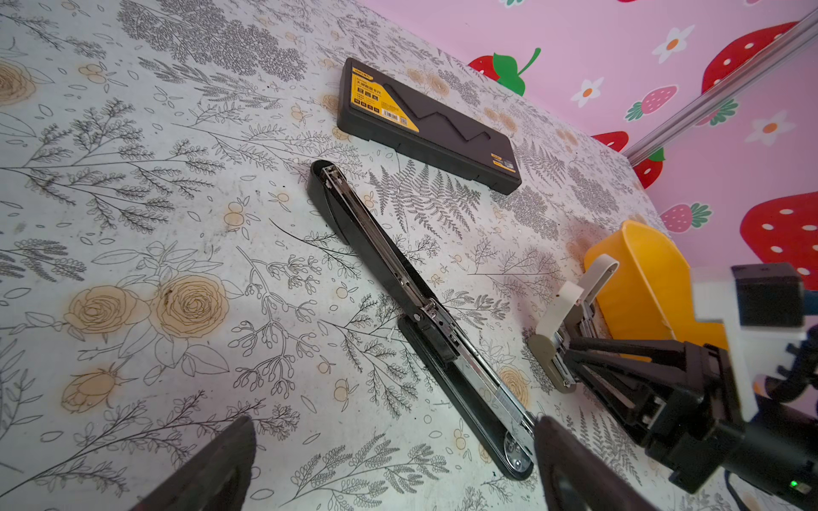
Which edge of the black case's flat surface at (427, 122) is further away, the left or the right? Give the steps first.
Normal (right, down, forward): (0.48, -0.46, -0.75)
Result: the right edge
